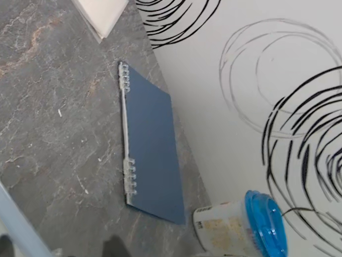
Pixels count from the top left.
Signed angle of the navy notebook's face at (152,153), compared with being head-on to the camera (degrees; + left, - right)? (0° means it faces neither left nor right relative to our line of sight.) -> -61
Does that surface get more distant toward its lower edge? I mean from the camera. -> No
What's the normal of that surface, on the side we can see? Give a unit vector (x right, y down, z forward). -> [0.88, -0.24, -0.41]
